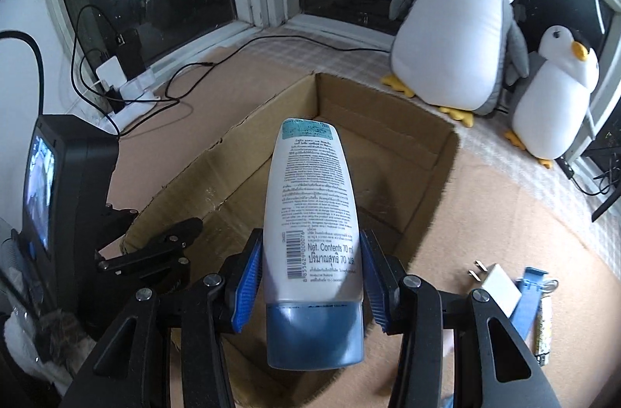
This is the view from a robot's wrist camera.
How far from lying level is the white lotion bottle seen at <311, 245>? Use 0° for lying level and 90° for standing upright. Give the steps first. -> Ends: upper <302, 118>; lower <321, 369>
Axis, lower to upper (right, down, forward): x=-0.07, y=-0.88, z=0.47
Up: x=-0.03, y=-0.47, z=-0.88
Result: 0 degrees
